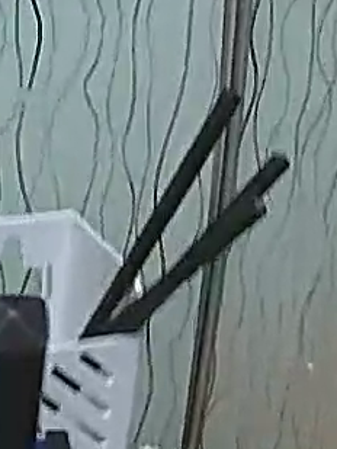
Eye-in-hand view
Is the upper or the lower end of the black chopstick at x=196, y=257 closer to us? the upper end
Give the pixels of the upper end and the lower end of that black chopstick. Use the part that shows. x=290, y=161 and x=100, y=352
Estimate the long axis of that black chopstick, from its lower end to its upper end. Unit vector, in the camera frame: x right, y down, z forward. x=0.62, y=-0.65, z=-0.44
